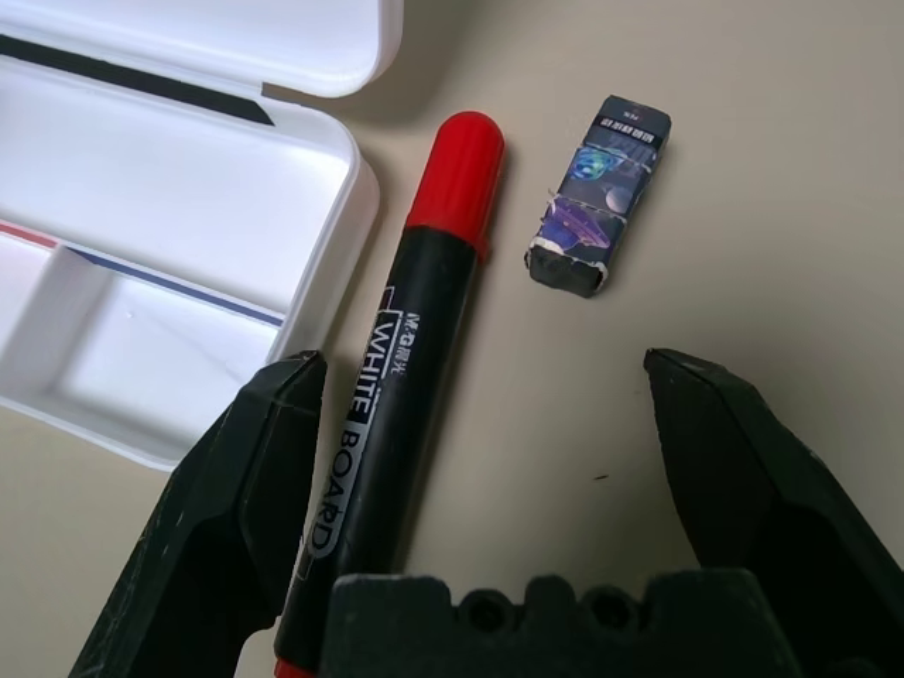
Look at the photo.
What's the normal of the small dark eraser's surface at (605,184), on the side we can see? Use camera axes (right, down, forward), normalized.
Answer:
(-0.06, -0.24, -0.97)
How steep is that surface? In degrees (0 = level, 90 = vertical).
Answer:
2 degrees
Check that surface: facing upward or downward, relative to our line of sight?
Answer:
up
